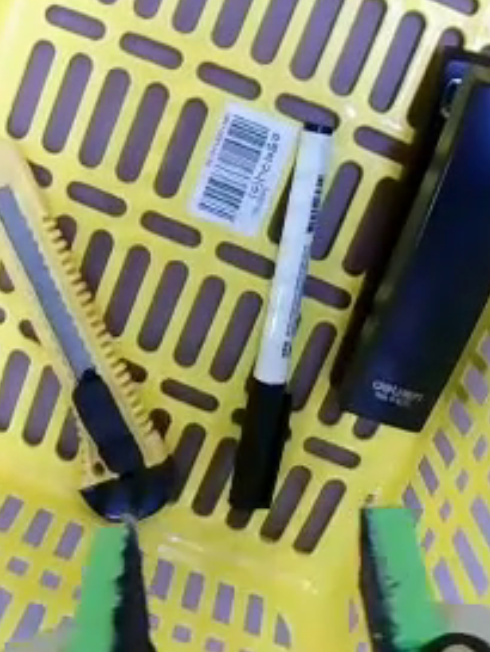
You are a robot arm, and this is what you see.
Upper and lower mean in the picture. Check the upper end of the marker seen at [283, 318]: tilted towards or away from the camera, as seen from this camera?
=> towards
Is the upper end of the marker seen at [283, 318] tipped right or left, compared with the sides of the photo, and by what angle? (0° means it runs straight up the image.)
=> 10 degrees right
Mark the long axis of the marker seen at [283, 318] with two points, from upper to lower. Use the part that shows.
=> [315, 125] and [249, 510]
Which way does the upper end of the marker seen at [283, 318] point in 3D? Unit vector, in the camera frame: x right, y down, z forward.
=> x=0.15, y=-0.95, z=-0.28
